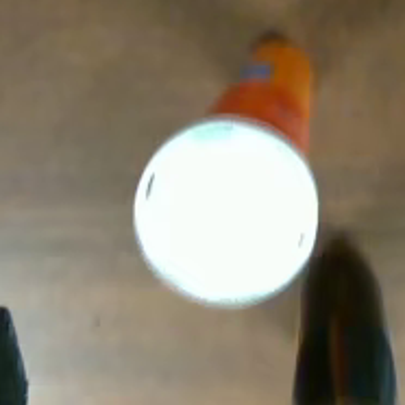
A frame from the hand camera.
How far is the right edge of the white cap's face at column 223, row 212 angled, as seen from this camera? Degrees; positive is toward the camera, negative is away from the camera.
8
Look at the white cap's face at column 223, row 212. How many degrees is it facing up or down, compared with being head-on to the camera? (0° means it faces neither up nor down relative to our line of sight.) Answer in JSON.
{"direction": "down", "degrees": 19}
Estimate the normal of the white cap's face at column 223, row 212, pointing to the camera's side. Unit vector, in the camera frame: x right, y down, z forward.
[-0.15, 0.31, -0.94]
